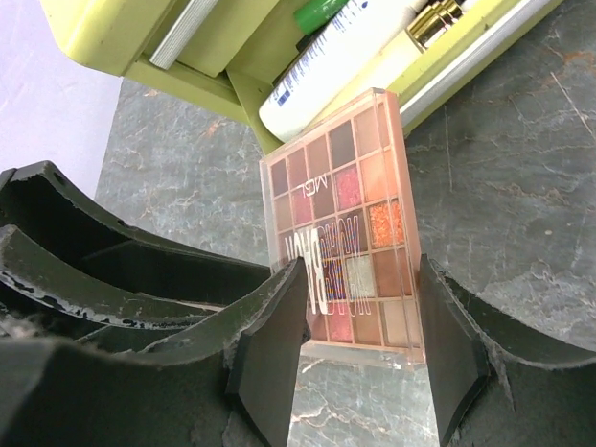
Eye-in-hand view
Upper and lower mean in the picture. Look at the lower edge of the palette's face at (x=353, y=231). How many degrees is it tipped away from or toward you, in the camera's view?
0°
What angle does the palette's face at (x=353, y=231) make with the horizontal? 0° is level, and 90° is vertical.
11°
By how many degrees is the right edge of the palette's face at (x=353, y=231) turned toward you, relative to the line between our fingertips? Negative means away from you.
45
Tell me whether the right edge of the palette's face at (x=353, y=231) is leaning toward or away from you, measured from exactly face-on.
Toward
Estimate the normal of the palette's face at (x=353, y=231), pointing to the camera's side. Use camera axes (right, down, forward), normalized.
x=-0.81, y=-0.01, z=-0.59
